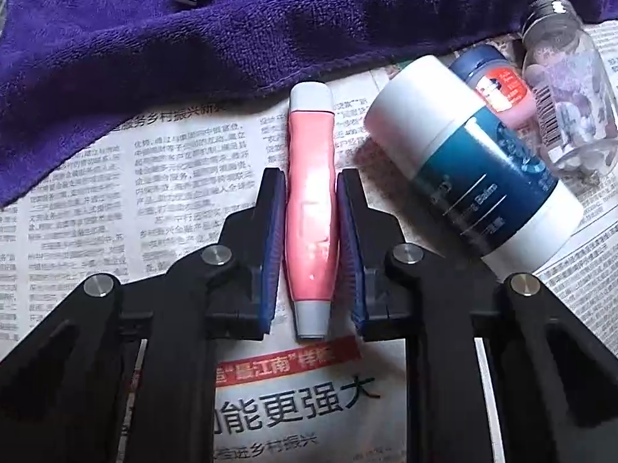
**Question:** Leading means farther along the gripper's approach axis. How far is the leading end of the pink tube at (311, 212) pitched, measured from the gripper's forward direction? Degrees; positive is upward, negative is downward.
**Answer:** 40

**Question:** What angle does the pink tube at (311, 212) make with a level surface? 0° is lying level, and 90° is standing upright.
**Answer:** 3°

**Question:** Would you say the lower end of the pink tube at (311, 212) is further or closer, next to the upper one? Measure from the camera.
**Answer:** closer

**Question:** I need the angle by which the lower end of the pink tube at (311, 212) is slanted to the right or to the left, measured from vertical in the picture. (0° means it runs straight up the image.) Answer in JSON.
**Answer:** {"direction": "none", "degrees": 0}

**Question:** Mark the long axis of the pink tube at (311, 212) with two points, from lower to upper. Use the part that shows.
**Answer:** (310, 341) and (312, 81)

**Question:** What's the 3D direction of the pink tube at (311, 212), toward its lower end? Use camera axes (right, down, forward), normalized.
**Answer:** (-0.01, 0.98, -0.22)

